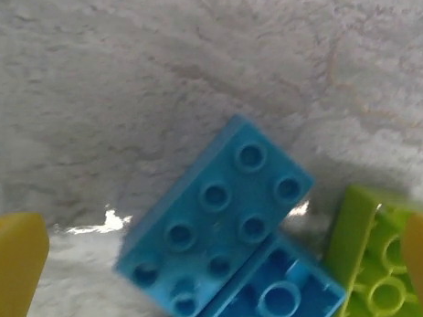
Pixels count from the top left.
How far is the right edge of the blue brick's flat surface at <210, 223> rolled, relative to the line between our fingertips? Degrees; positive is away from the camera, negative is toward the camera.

6

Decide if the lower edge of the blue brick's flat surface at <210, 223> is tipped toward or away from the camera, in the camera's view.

Away

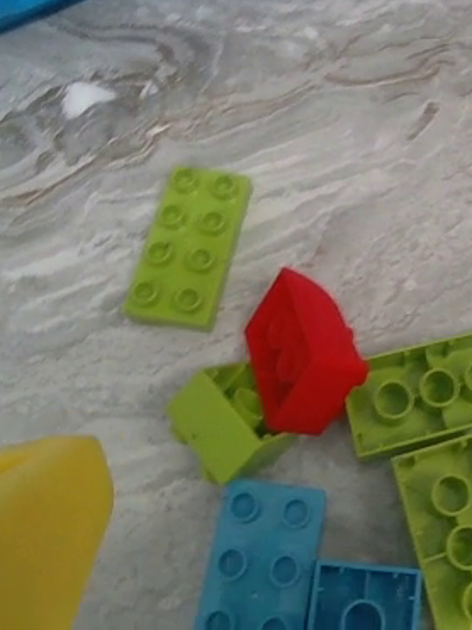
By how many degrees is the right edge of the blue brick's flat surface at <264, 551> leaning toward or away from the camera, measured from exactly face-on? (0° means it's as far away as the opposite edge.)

8° toward

